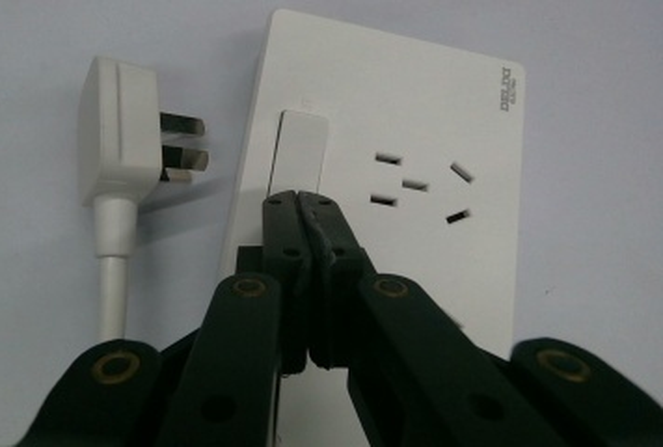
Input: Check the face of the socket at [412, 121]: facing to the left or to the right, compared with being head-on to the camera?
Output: Right
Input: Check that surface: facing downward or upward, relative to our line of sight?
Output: Up
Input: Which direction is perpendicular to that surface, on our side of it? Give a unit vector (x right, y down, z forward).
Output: x=0.26, y=-0.16, z=-0.95
